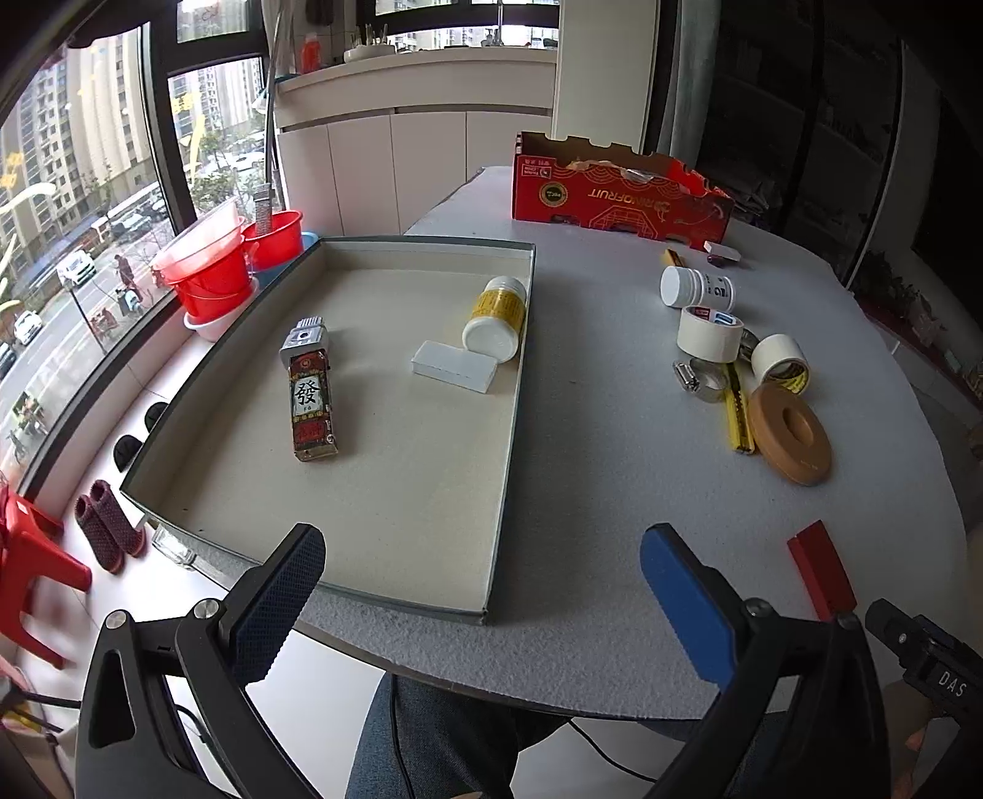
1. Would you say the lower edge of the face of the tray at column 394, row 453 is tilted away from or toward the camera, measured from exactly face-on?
Toward.
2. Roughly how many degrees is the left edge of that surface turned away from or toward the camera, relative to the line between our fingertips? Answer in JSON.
{"direction": "toward", "degrees": 1}
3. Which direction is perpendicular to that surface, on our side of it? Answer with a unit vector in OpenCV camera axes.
x=0.05, y=-0.67, z=-0.74
